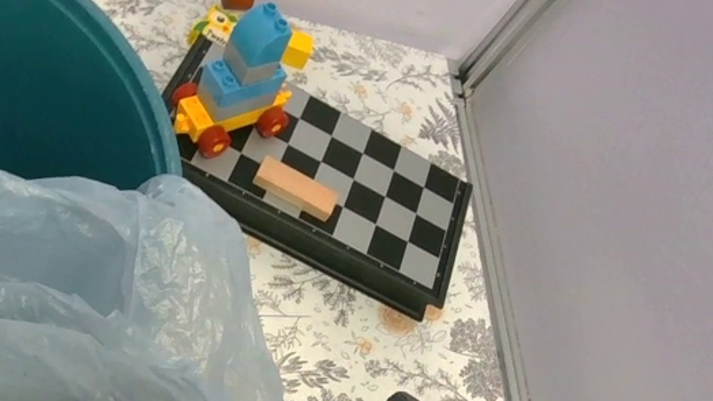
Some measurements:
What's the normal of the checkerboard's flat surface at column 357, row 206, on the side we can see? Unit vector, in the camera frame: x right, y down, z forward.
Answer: (0.44, -0.51, -0.74)
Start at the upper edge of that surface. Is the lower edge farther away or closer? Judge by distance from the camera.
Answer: closer
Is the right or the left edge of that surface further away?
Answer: the right edge
